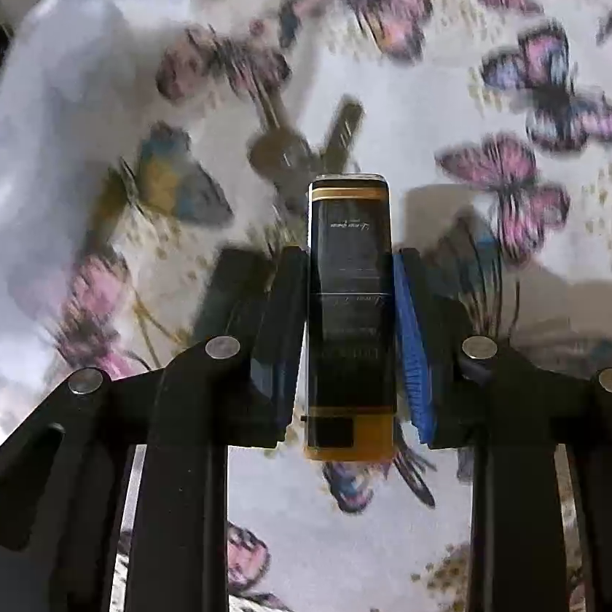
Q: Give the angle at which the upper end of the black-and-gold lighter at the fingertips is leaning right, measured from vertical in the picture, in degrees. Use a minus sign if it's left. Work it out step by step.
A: Ends: upper [352, 174]; lower [352, 462]
Result: 0
